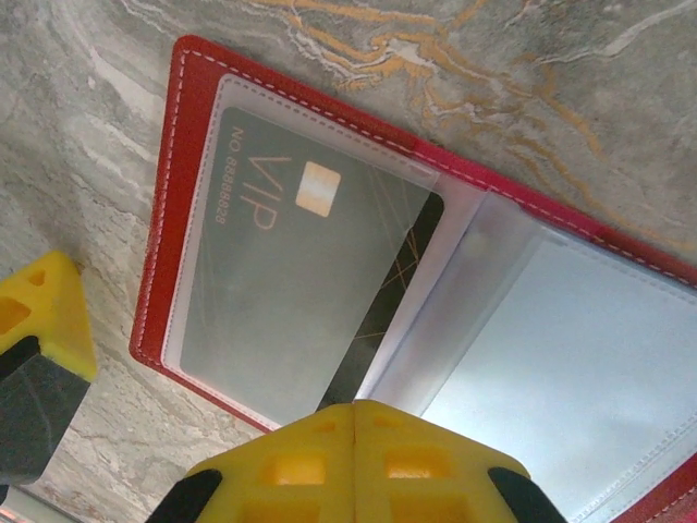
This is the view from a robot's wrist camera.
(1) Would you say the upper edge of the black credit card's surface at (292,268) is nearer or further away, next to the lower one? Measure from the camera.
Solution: Nearer
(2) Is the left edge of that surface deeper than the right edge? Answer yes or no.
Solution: Yes
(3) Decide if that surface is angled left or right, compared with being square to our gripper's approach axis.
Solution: Left
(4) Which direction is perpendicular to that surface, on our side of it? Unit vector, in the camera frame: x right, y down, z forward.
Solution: x=-0.30, y=0.38, z=-0.87
